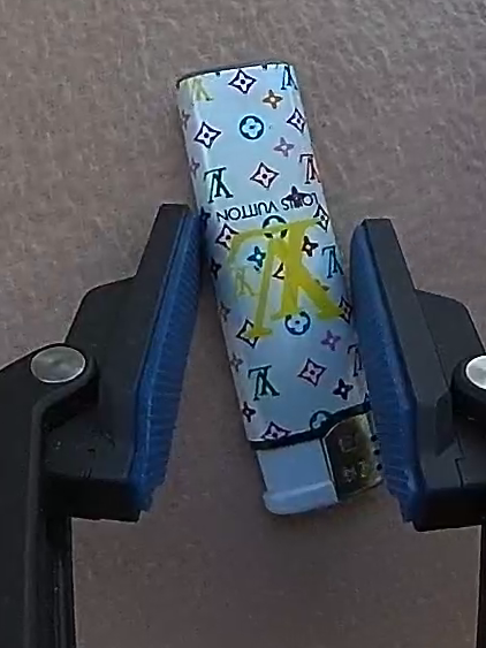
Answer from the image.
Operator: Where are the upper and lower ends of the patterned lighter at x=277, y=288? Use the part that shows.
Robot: x=233, y=66 and x=324, y=508
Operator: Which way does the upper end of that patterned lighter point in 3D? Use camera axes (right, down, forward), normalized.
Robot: (-0.19, -0.98, -0.02)
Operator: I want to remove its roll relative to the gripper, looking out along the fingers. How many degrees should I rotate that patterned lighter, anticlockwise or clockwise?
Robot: Turn it clockwise by 14°.
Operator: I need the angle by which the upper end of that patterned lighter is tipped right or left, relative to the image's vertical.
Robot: Left by 12°.
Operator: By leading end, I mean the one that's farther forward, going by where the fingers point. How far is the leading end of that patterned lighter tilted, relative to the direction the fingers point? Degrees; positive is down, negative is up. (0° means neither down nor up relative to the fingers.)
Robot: -54
